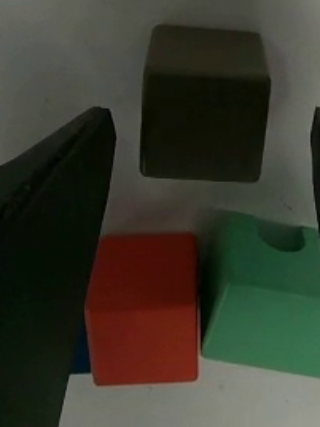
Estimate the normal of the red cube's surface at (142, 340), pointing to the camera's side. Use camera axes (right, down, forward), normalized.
[-0.05, 0.60, -0.80]
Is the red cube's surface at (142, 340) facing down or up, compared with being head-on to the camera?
down
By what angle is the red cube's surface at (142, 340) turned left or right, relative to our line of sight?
left by 5°
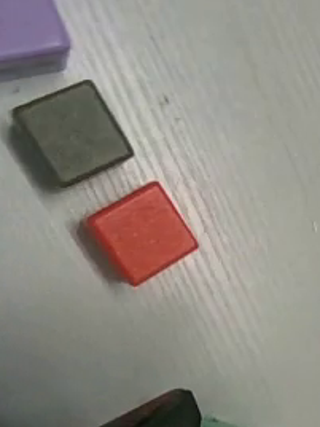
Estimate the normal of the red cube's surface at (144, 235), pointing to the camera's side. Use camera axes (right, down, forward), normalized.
[0.17, -0.03, -0.98]
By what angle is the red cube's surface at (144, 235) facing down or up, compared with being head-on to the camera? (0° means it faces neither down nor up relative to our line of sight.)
0°
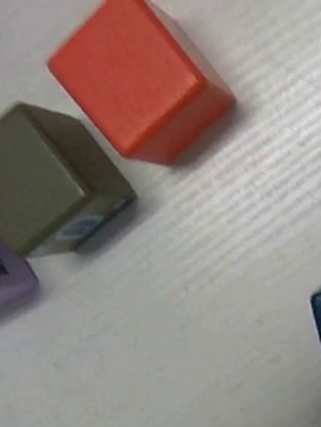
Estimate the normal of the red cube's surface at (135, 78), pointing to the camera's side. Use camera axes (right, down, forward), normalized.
[-0.34, 0.03, -0.94]
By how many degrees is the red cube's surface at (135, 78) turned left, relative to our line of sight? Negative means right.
22
